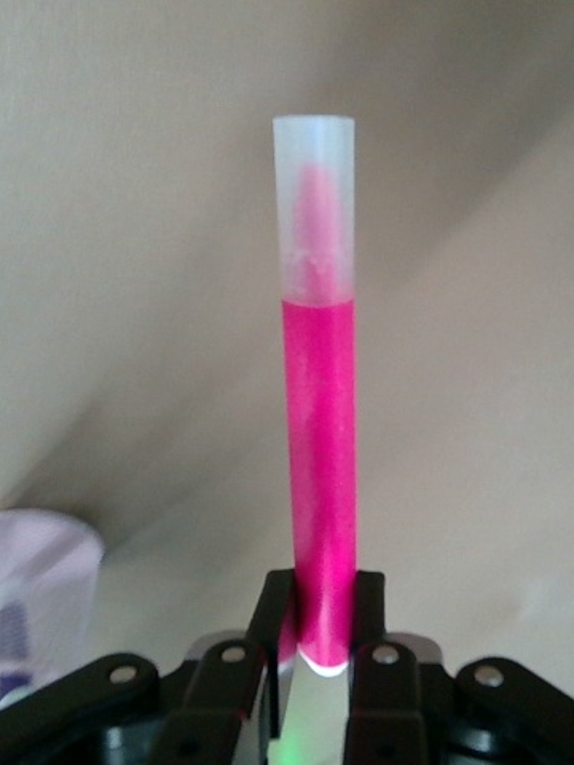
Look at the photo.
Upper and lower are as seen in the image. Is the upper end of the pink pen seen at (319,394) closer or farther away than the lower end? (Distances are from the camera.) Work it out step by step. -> Ends: upper (310,116); lower (329,675)
Axis, lower to upper (right, down, forward): (-0.05, -0.95, -0.31)
Result: closer
